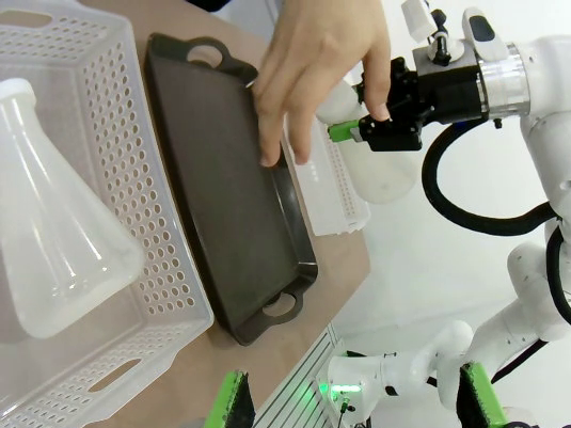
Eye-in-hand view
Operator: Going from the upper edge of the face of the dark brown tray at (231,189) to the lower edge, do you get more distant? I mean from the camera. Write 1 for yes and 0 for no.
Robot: 0
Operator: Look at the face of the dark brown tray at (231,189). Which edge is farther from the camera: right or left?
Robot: right
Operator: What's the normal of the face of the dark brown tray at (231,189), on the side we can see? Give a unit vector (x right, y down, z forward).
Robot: [0.87, -0.26, -0.43]
